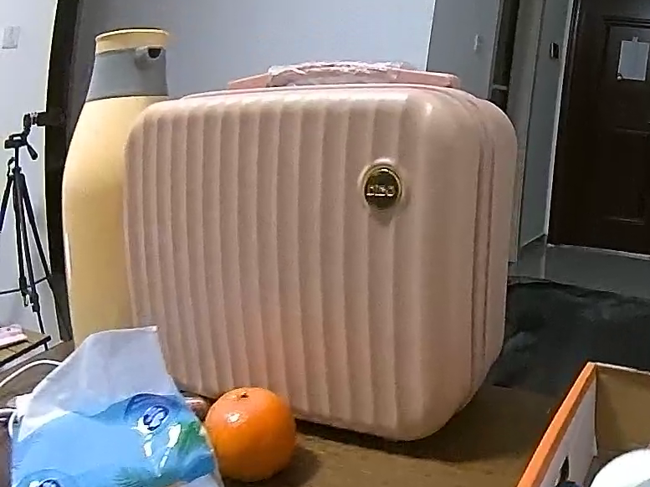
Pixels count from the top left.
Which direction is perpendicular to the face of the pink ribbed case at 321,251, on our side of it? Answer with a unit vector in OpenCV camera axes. [-0.53, 0.18, -0.83]
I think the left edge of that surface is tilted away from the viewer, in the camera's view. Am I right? Yes
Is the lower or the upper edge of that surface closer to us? Upper
